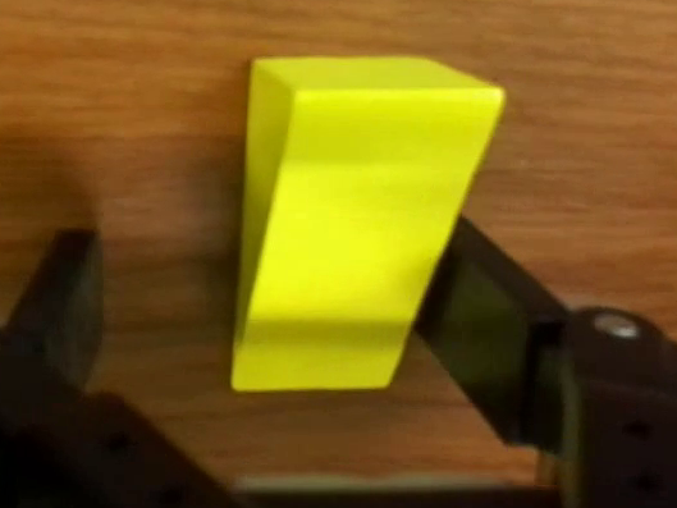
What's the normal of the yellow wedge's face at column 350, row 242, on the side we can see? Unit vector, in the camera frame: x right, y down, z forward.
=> x=0.17, y=0.59, z=-0.79
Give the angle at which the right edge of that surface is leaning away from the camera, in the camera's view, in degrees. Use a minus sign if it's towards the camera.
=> 13
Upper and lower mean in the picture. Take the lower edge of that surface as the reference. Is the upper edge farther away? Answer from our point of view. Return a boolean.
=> False
